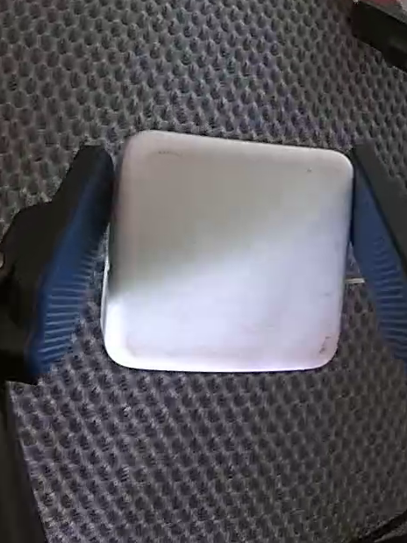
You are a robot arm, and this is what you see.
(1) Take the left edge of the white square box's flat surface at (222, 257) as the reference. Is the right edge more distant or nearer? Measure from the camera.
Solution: More distant
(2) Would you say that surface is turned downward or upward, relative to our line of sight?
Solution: Downward
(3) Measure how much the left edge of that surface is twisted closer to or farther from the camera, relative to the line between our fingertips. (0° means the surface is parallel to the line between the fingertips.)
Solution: Closer to the camera by 8°
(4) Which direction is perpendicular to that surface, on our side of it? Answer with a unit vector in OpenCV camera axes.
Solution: [0.12, 0.29, -0.95]
